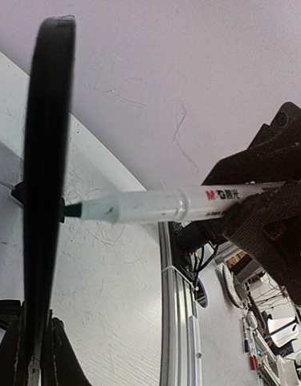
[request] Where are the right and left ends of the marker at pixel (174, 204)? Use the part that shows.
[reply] (284, 187) and (64, 217)
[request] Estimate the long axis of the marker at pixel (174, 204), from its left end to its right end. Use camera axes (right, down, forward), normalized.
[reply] x=0.84, y=-0.08, z=0.53
